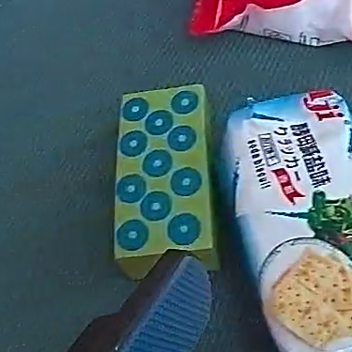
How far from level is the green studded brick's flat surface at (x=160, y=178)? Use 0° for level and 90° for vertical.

1 deg

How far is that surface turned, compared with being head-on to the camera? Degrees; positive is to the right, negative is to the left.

-17

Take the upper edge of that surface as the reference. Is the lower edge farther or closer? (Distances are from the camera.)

closer

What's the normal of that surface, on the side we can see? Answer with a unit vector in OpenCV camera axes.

x=-0.22, y=-0.54, z=-0.81

